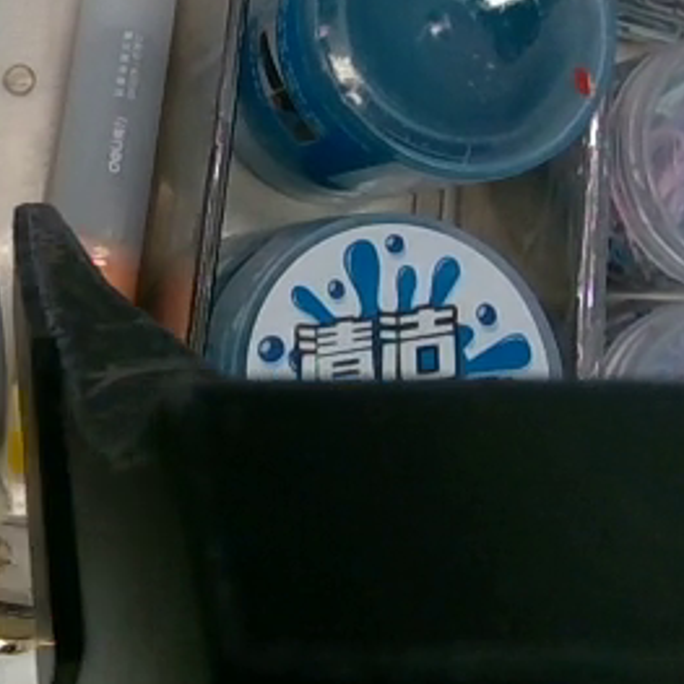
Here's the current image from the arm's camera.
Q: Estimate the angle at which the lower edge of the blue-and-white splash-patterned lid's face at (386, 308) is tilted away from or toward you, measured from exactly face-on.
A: Away by 1°.
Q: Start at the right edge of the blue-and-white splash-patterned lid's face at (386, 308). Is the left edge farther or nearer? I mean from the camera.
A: Nearer.
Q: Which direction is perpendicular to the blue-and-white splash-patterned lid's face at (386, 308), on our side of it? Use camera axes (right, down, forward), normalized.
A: x=0.37, y=0.04, z=-0.93
